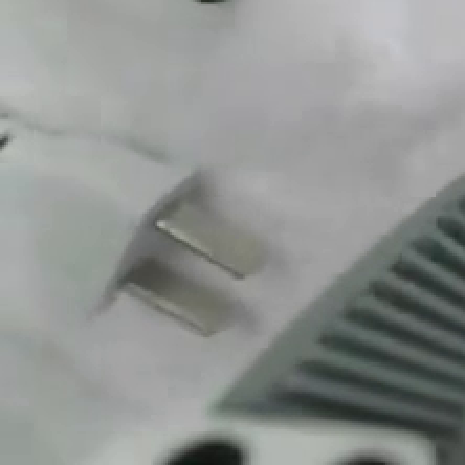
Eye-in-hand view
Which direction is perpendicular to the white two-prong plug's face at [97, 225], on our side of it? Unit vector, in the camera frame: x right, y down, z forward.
(-0.41, 0.59, -0.70)

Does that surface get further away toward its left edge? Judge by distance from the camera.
yes

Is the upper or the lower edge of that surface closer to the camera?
the upper edge

